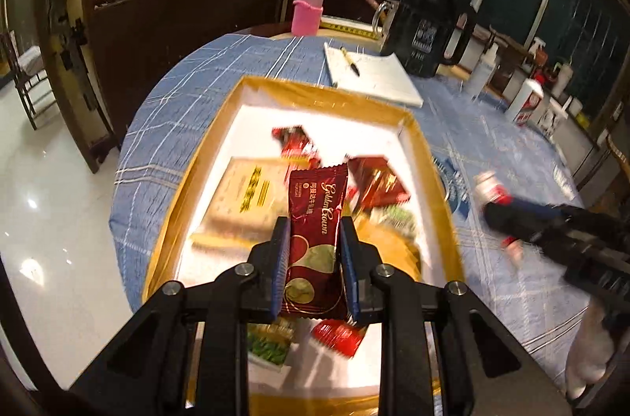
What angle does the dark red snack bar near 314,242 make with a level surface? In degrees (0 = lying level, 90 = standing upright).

6 deg

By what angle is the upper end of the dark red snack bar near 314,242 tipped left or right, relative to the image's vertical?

left by 1 deg

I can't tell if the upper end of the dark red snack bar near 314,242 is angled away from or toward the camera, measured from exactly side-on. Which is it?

away

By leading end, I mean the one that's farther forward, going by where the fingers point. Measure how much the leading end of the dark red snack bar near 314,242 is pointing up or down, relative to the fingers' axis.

up by 38 deg

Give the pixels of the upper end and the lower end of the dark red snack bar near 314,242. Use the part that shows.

313,164 and 315,319

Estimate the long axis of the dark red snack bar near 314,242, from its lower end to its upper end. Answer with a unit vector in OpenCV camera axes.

[-0.01, -0.90, 0.44]

